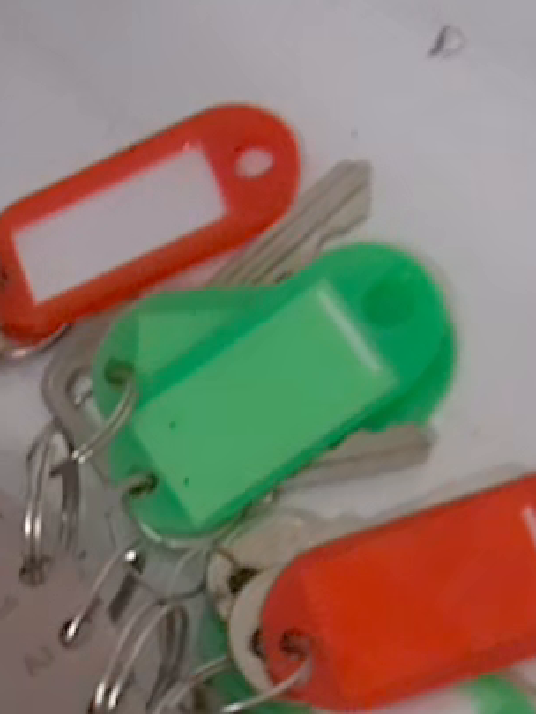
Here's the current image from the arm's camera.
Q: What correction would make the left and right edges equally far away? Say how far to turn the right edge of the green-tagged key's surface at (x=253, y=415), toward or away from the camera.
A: Turn it away from the camera by 1°.
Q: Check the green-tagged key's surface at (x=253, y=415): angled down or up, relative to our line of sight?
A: Up.
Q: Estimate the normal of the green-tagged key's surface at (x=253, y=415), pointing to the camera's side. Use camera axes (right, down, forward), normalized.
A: [-0.02, -0.43, -0.90]
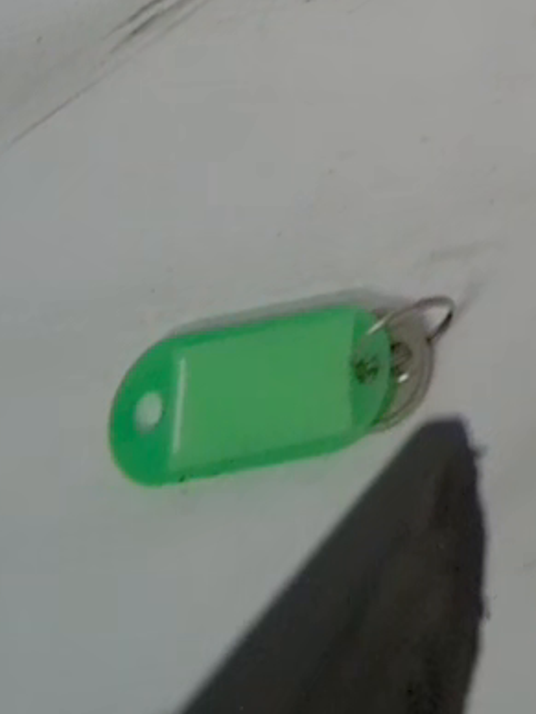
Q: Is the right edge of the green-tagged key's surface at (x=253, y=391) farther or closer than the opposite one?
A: Closer.
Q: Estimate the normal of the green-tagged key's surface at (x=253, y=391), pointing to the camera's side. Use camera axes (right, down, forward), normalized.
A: [-0.45, -0.15, -0.88]
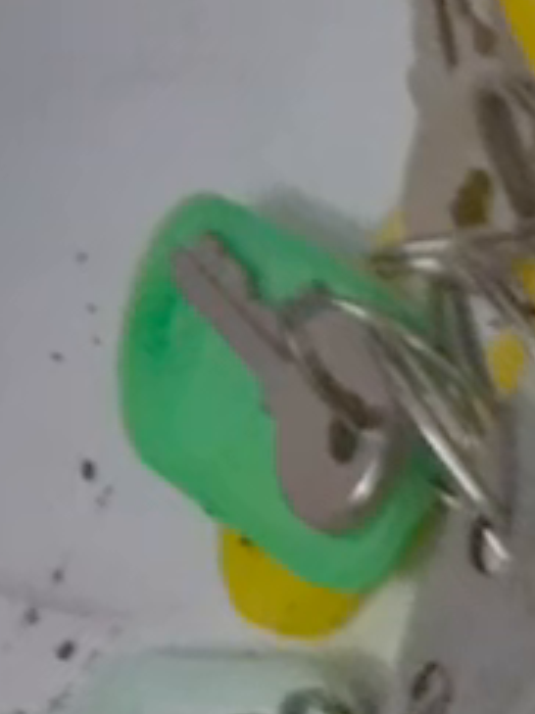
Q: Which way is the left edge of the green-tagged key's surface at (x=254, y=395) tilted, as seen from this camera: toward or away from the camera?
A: Away from the camera.
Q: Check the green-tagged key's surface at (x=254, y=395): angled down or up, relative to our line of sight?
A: Up.
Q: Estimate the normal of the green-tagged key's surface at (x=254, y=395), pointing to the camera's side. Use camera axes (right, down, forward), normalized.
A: [-0.90, -0.28, -0.33]
